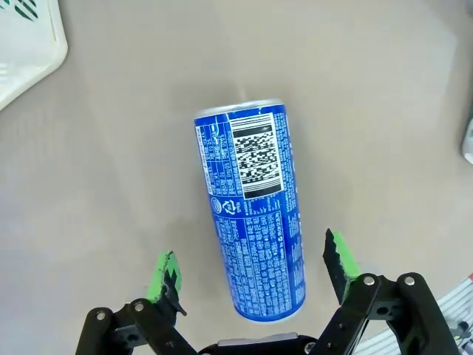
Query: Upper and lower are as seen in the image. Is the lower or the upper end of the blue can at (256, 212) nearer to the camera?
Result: Upper.
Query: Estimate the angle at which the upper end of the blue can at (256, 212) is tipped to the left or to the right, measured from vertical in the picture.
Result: 10 degrees left.
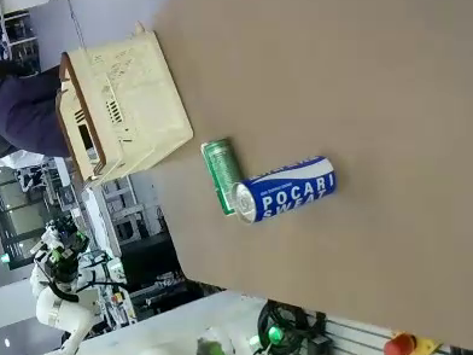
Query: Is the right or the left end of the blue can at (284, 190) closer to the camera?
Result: Left.
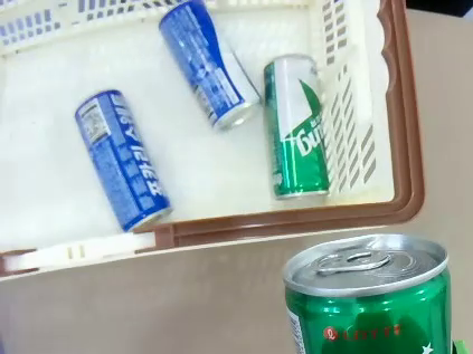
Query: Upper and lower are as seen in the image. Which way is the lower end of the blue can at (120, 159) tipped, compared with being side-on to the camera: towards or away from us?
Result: Towards.
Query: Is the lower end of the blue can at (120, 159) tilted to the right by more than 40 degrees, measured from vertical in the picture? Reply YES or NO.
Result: NO
